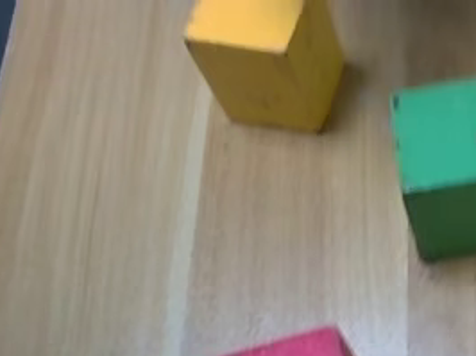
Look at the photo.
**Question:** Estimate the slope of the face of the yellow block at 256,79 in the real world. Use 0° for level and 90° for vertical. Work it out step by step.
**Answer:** Normal (right, down, forward): x=-0.36, y=0.76, z=-0.54
Up: x=-0.32, y=-0.62, z=-0.72
Result: 88 deg.

